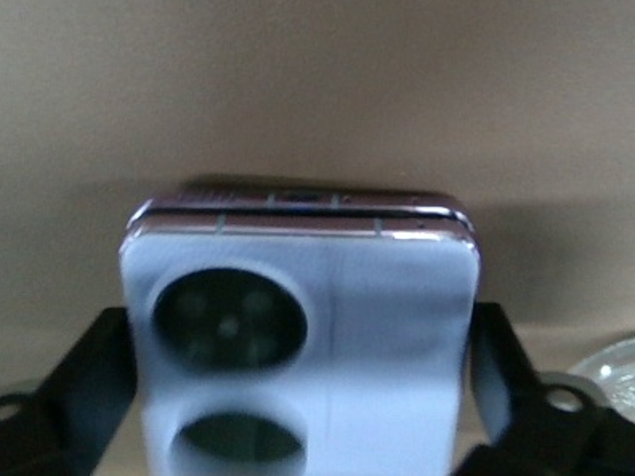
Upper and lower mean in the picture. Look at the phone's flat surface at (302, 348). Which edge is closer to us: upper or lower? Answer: upper
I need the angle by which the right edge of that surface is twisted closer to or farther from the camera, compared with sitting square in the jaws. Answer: closer by 1 degree
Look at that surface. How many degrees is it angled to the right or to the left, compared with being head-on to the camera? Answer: left by 5 degrees
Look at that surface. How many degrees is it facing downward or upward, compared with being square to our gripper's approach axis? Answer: down by 12 degrees
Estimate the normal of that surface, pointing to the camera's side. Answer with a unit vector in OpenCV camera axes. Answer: (-0.05, 0.52, -0.85)
